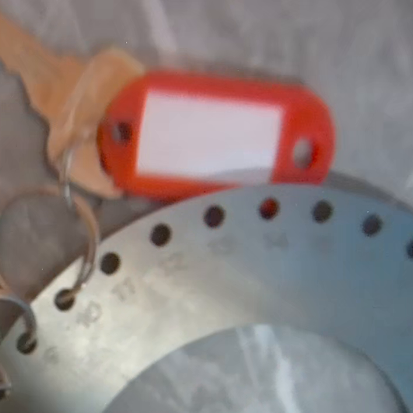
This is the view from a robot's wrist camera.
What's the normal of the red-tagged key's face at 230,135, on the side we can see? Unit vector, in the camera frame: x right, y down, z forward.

[0.50, -0.02, -0.86]

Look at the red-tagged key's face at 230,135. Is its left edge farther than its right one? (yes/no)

No.

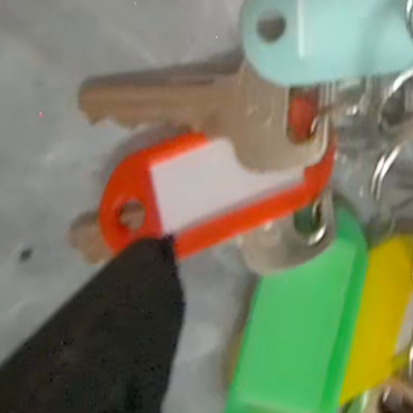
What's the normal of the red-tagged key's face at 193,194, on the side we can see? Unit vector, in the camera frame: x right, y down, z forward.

[-0.28, 0.25, -0.93]

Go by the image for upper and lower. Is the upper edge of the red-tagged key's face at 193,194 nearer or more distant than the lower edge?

Nearer.

